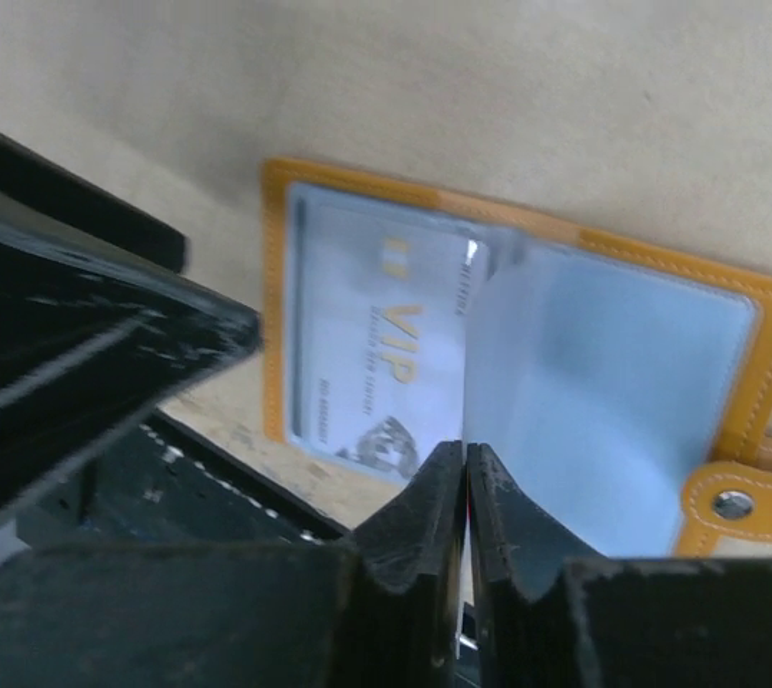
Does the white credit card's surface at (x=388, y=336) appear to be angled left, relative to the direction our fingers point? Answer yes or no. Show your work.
Normal (right, down, forward): x=-0.44, y=0.33, z=-0.83
Fingers: x=0.09, y=-0.72, z=0.69
Result: yes
